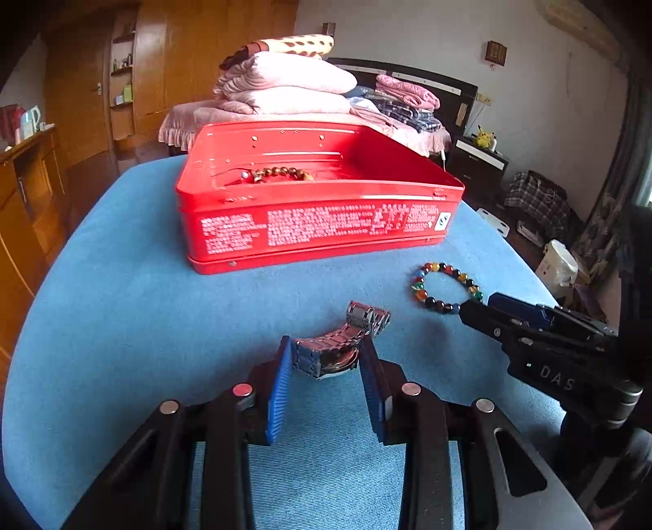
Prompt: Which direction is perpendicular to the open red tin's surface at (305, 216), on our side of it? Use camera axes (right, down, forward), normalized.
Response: x=0.33, y=0.66, z=-0.67

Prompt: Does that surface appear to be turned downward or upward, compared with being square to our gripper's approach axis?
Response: down

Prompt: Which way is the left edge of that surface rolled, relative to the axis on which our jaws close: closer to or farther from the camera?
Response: closer

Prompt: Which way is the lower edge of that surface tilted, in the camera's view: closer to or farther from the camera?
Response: farther

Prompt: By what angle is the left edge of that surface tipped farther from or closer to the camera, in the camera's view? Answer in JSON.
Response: {"direction": "closer", "degrees": 19}

